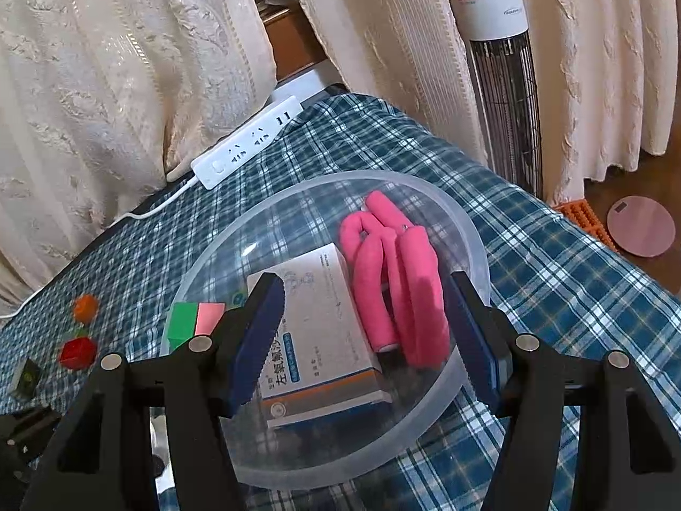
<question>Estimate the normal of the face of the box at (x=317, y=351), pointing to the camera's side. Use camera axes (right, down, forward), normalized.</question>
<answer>(-0.34, -0.49, -0.80)</answer>
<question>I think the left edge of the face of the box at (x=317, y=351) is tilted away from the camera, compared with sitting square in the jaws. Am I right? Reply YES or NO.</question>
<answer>YES</answer>
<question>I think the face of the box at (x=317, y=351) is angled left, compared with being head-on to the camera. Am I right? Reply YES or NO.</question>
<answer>YES</answer>
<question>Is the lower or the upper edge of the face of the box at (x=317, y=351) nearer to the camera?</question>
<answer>lower</answer>
